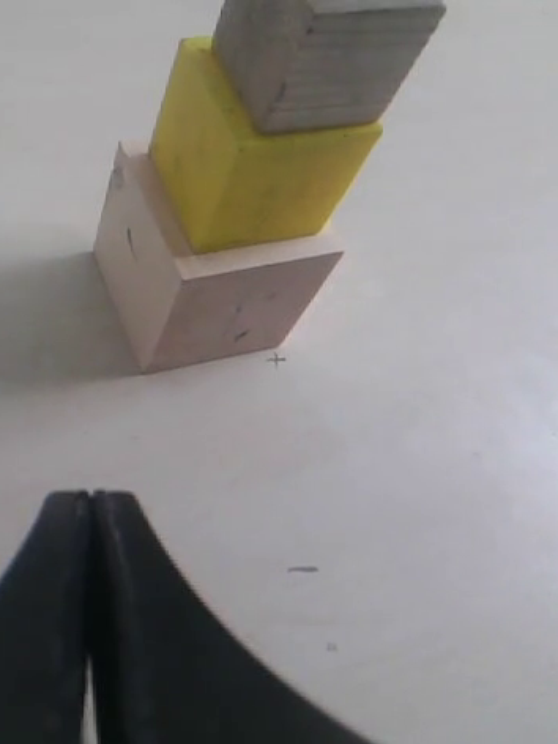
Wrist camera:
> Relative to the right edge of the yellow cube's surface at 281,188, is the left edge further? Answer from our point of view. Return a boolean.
false
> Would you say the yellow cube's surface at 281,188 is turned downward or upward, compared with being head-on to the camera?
down
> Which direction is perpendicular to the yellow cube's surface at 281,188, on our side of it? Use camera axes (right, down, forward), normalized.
[0.40, 0.84, -0.37]
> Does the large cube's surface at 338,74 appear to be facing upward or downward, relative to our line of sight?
down
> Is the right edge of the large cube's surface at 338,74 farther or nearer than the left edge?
farther
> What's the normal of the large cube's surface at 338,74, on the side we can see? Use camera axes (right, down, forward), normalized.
[0.38, 0.85, -0.36]
